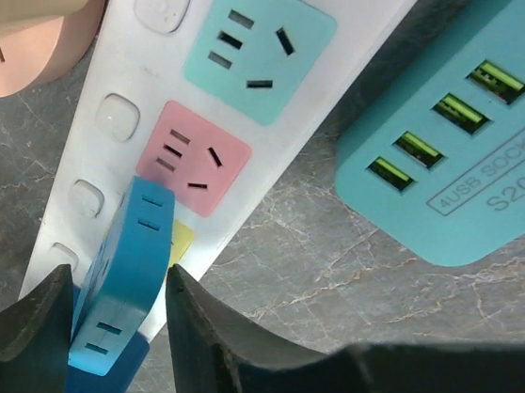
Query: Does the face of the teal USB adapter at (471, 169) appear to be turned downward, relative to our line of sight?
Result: Yes.
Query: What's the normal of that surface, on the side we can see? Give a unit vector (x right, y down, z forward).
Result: [-0.19, 0.42, -0.89]
